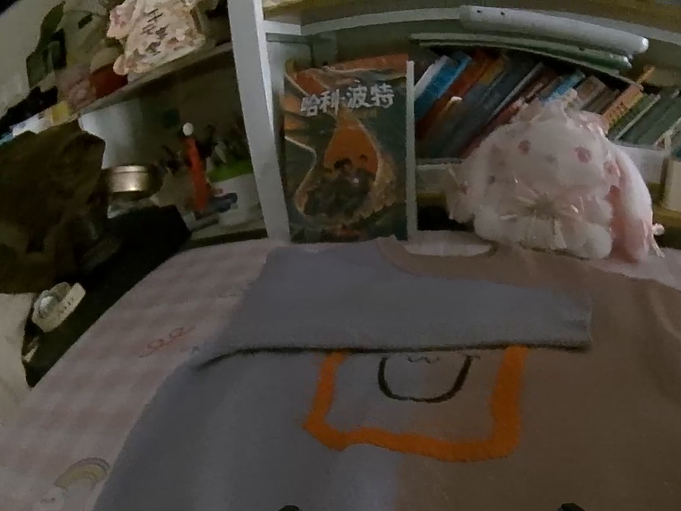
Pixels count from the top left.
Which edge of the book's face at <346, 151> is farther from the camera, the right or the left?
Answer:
left
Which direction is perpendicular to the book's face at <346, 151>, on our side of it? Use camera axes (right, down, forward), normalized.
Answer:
(-0.48, 0.19, -0.86)
